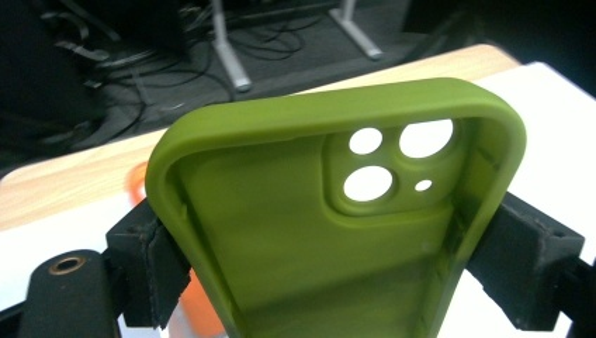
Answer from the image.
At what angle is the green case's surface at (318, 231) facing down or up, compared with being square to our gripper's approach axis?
16 degrees down
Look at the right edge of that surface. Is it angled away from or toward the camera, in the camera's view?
Away from the camera
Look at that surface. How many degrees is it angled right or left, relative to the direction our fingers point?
6 degrees right
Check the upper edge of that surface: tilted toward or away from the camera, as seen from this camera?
Toward the camera
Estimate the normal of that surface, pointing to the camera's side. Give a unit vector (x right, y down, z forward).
x=0.09, y=0.55, z=-0.83
